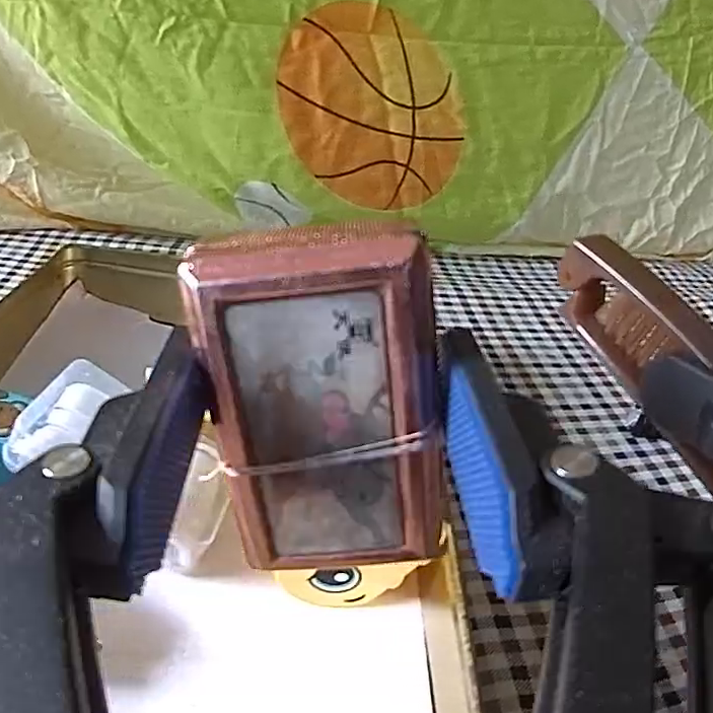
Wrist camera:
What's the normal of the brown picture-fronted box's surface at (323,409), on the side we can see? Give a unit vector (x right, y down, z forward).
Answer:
x=0.06, y=0.43, z=-0.90
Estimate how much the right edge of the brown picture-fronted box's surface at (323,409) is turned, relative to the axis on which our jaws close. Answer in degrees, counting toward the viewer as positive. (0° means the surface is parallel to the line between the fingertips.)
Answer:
0
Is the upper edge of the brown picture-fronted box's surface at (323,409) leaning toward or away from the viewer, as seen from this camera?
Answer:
Toward.
